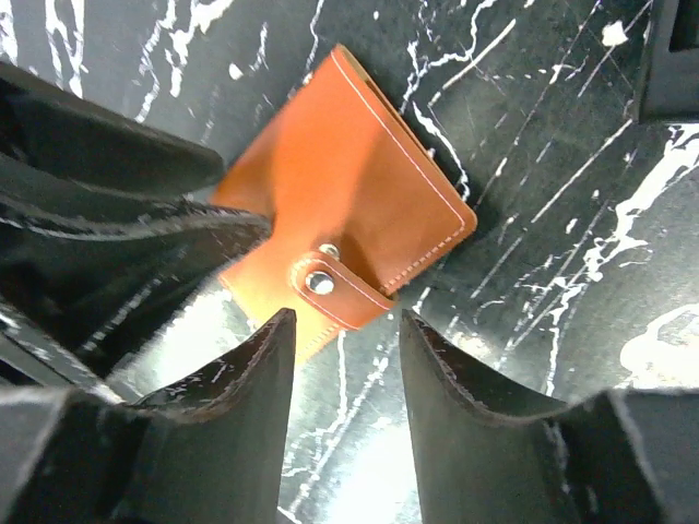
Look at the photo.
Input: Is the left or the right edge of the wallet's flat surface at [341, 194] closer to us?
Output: right
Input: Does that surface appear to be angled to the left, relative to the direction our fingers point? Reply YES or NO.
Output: YES
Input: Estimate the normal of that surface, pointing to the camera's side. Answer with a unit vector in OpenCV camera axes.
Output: (-0.46, 0.24, -0.85)
